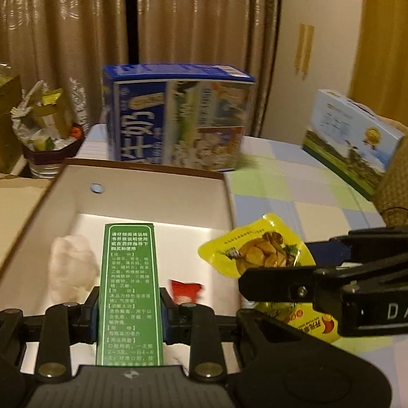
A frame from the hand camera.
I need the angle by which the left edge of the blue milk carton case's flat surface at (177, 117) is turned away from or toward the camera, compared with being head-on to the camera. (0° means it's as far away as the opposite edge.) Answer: 24 deg toward the camera
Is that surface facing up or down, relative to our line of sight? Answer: down
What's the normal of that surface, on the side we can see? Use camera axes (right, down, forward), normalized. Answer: x=0.42, y=0.65, z=-0.63
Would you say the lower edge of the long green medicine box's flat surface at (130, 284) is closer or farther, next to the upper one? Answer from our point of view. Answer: closer
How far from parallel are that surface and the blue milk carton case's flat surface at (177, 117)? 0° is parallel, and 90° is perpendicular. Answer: 90 deg
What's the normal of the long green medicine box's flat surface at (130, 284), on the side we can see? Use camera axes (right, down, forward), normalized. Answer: x=0.17, y=-0.73, z=-0.66
